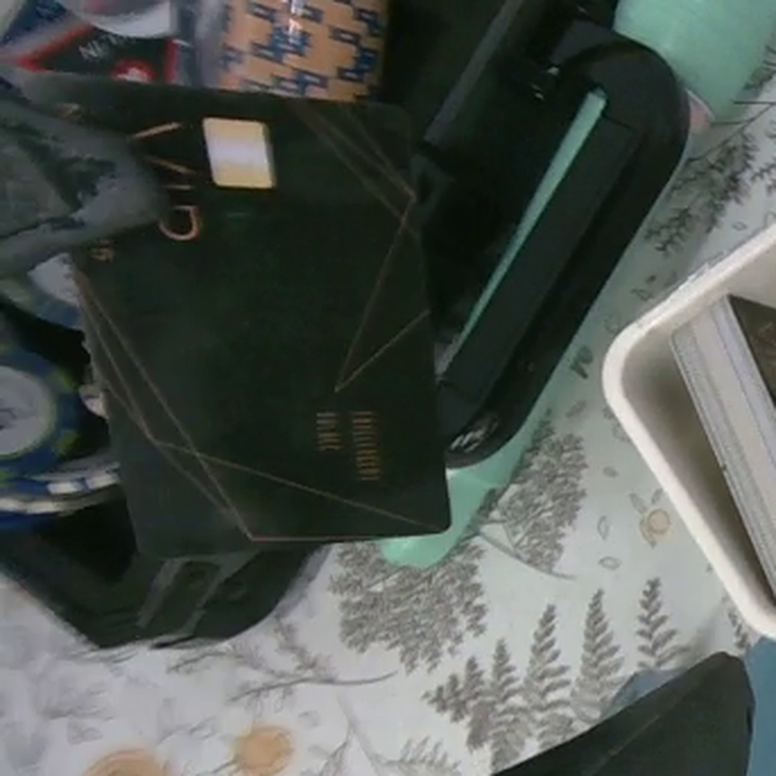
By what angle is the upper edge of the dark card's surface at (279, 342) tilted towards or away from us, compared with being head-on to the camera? 8 degrees towards us
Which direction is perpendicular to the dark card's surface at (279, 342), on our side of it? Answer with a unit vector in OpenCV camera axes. [0.01, 0.17, -0.99]
